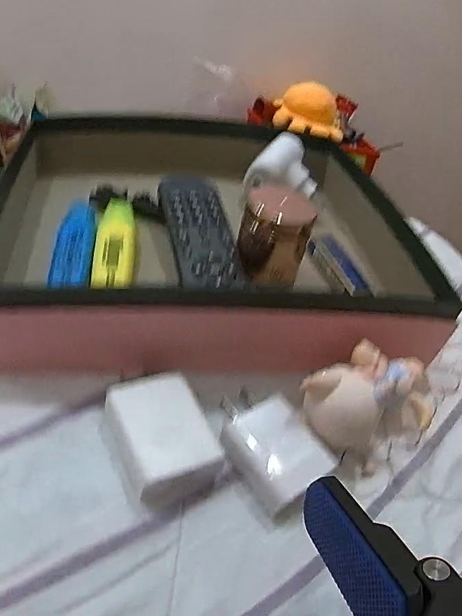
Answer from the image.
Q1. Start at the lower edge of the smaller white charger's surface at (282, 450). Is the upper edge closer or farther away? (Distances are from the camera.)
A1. Farther away

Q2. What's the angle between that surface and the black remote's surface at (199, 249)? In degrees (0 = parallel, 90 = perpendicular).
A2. 5 degrees

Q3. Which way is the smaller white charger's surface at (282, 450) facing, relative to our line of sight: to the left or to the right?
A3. To the right

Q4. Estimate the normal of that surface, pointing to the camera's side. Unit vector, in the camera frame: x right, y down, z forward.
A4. [0.18, -0.65, -0.73]

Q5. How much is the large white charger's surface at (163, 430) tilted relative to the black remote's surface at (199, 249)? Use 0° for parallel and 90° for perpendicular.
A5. 8 degrees

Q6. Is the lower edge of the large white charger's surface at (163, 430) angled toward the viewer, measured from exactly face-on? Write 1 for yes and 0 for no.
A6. 1

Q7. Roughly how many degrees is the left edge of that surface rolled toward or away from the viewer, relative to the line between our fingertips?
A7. 1 degree away from the viewer

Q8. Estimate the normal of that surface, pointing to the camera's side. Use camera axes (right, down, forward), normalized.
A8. [0.18, -0.71, -0.68]

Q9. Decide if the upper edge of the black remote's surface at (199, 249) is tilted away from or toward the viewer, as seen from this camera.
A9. Away from the viewer

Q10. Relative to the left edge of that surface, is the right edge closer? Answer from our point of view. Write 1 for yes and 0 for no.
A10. 0

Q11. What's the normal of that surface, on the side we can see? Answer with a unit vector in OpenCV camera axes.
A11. [0.24, -0.60, -0.76]

